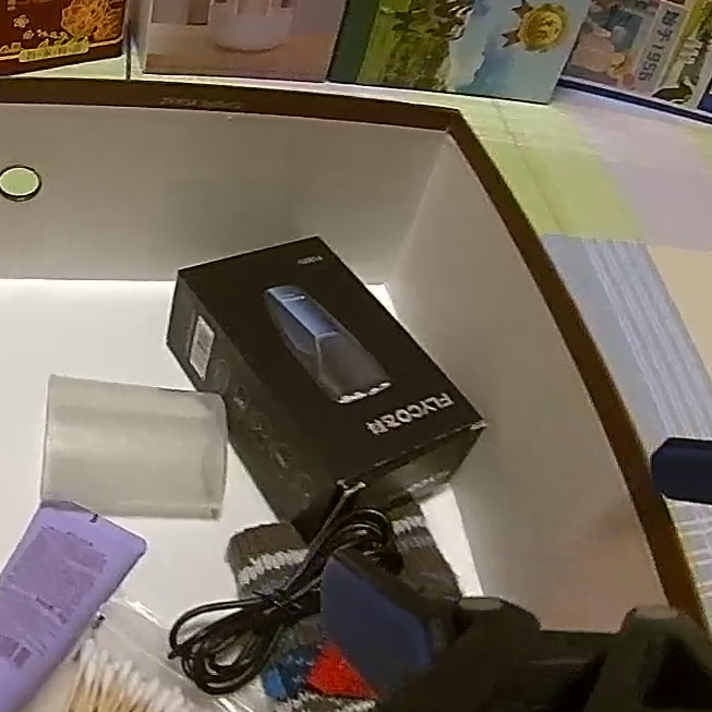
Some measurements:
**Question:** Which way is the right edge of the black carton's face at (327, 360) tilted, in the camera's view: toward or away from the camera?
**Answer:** away from the camera

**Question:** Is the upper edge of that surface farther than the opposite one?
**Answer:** yes

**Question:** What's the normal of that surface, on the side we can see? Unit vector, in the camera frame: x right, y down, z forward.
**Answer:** x=0.27, y=-0.69, z=-0.68

